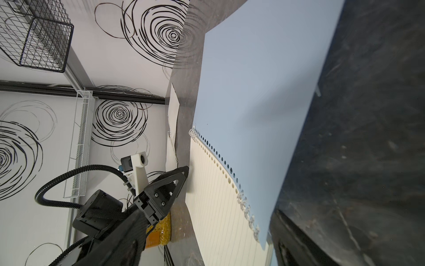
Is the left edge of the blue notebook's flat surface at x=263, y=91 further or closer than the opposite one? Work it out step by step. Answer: Normal (right, down, forward): [-0.91, 0.00, -0.42]
Result: further
